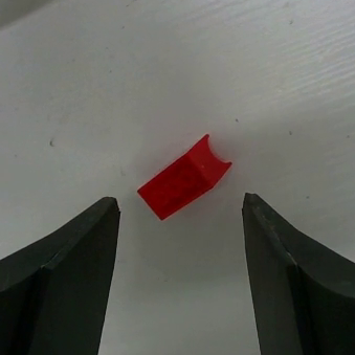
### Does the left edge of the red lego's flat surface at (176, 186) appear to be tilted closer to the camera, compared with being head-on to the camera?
nope

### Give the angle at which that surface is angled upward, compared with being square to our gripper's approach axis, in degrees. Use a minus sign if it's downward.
34

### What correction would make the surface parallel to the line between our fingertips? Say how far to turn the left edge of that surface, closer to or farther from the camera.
turn it closer to the camera by 17 deg

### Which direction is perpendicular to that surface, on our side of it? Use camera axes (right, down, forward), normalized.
[-0.33, 0.32, -0.89]

